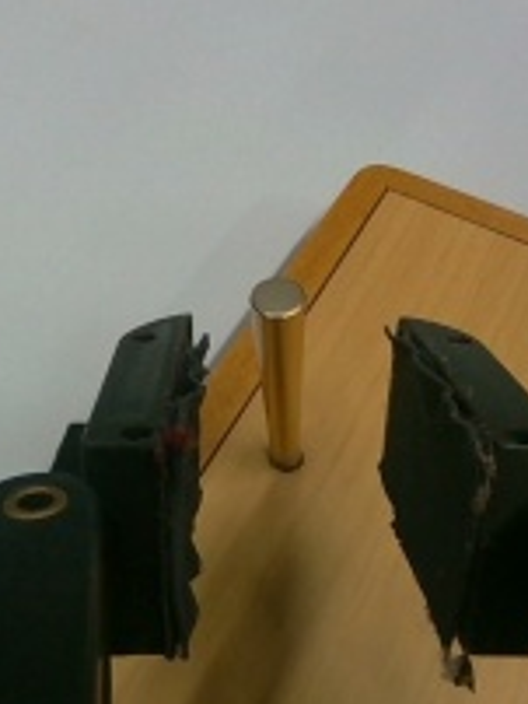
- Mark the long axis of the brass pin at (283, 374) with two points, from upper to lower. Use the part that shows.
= (279, 278) and (286, 471)
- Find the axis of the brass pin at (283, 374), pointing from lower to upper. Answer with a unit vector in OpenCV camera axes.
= [-0.04, -0.65, -0.76]
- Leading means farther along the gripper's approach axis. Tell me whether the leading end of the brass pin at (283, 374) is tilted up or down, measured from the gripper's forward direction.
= Down
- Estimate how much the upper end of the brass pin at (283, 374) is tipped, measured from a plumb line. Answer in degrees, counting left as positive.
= 8
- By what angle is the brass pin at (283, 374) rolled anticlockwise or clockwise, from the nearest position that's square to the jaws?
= Anticlockwise by 6°
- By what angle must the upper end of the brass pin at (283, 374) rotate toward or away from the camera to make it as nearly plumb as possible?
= Turn it toward the camera by 3°
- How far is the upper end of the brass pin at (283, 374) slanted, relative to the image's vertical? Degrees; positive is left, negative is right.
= 2
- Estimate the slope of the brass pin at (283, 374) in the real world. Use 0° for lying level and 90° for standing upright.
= 82°
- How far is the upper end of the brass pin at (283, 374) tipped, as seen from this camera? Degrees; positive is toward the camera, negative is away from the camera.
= 53
